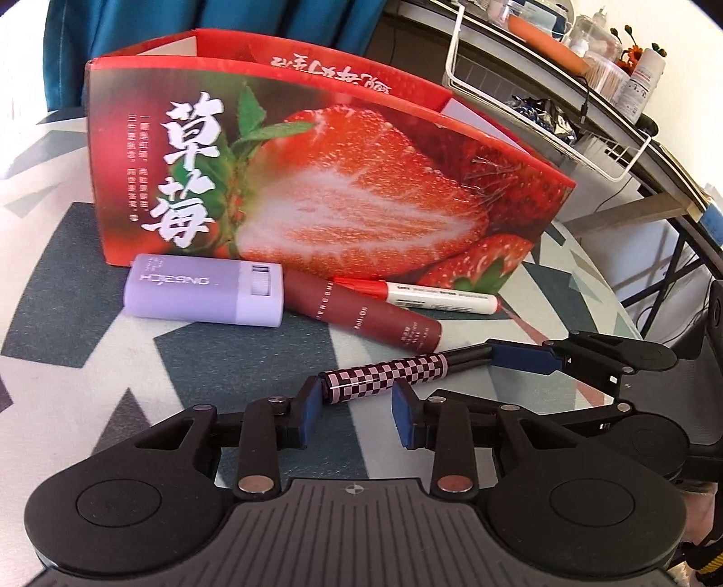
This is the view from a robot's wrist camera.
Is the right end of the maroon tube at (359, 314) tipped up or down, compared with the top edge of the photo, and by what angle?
Down by 21°.

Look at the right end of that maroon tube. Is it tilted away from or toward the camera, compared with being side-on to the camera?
Away from the camera.

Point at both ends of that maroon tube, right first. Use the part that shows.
(440, 344) and (278, 283)

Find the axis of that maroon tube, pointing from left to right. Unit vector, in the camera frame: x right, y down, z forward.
x=0.93, y=0.36, z=0.12

